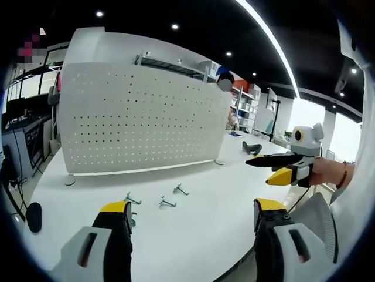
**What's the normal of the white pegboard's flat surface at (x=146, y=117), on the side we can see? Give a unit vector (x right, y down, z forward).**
[0.53, 0.33, -0.78]

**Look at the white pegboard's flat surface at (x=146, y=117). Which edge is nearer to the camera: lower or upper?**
Upper.

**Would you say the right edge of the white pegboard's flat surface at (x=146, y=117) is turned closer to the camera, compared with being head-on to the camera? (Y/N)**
N

